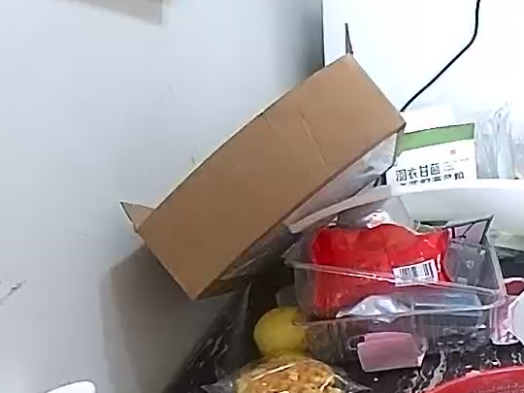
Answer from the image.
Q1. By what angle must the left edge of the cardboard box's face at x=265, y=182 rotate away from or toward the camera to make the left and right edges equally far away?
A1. turn it 6 degrees toward the camera

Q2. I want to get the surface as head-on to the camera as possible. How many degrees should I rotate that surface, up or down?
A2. turn it 4 degrees down

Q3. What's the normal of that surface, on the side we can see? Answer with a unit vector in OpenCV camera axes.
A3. [-0.11, -0.05, -0.99]

